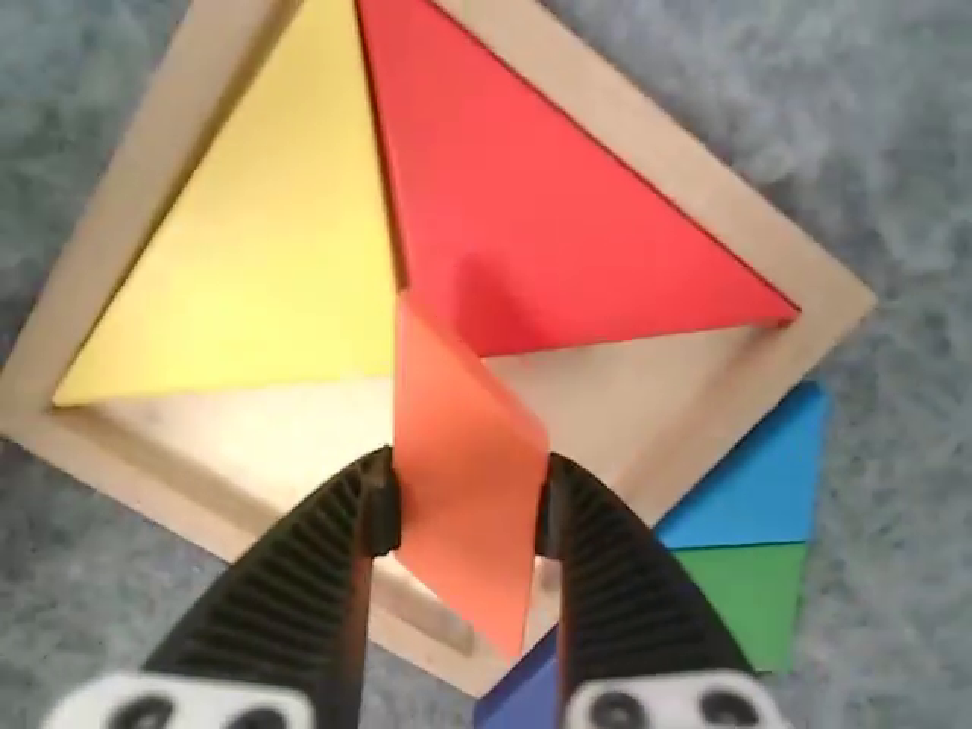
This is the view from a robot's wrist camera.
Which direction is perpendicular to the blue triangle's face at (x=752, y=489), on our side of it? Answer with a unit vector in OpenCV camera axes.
x=-0.01, y=0.35, z=-0.94
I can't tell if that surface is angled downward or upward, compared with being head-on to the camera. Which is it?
Downward
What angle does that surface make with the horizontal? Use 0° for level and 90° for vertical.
2°
